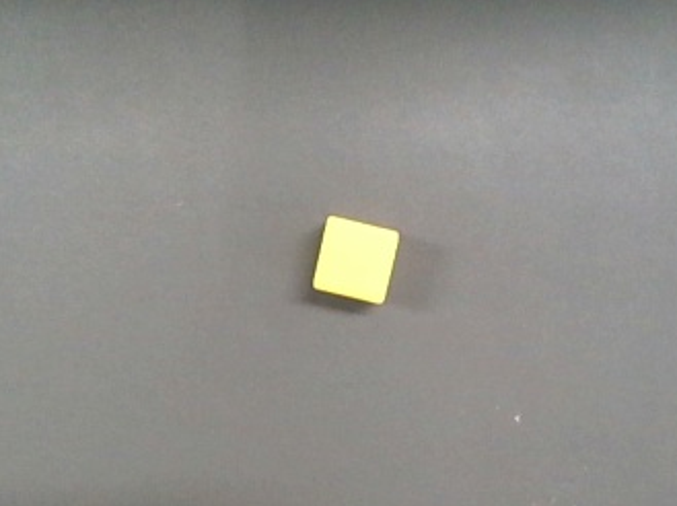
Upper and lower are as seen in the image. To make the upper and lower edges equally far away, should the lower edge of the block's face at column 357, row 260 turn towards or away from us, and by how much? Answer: 0°.
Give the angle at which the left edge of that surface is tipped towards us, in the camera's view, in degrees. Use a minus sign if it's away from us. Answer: 3
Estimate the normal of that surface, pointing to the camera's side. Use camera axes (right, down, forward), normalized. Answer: [0.04, -0.01, -1.00]
